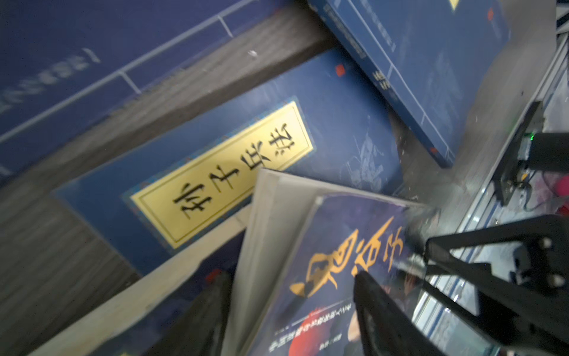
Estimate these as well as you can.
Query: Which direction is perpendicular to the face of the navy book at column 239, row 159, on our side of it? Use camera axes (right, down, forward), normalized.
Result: x=0.47, y=0.16, z=-0.87
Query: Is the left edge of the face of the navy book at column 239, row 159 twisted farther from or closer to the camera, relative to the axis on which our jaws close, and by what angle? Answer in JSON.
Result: {"direction": "closer", "degrees": 29}
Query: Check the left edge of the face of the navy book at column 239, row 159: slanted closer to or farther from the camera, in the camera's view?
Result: Closer
